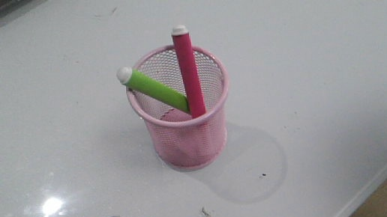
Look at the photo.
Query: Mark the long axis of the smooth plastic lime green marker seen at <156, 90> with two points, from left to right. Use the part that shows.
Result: <117, 71> and <192, 107>
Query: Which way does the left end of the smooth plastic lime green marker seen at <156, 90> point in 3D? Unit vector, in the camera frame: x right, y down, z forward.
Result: (-0.60, -0.28, -0.74)
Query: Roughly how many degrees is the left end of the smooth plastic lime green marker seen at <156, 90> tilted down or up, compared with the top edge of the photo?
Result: Up by 26 degrees.
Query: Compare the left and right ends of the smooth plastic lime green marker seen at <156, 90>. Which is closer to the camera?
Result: Left.
